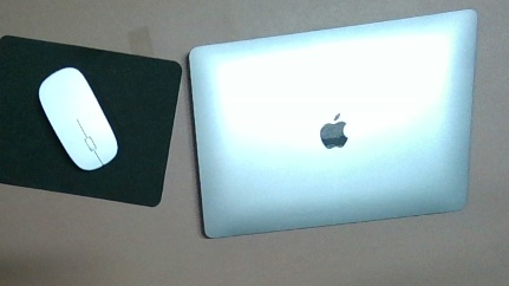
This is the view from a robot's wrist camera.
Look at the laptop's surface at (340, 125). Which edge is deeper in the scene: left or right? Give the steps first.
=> Normal (right, down, forward): x=0.22, y=-0.02, z=-0.98
Result: Right.
